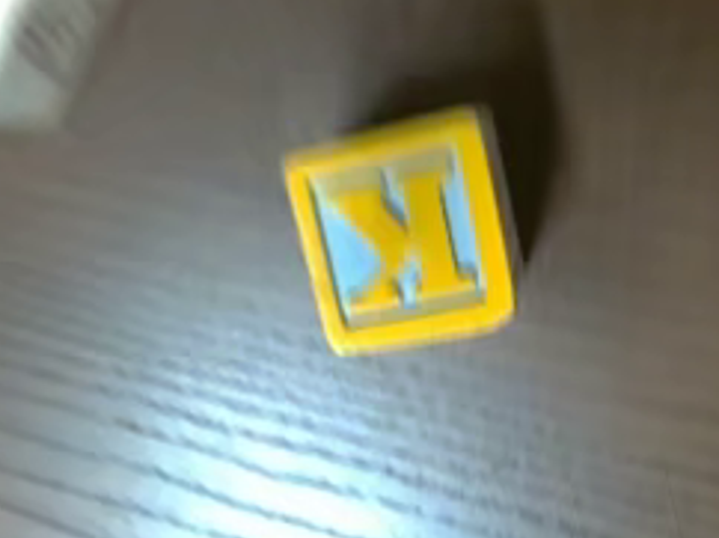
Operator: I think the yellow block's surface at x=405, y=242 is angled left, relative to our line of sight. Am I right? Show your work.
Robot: Normal (right, down, forward): x=-0.24, y=0.13, z=-0.96
Result: Yes
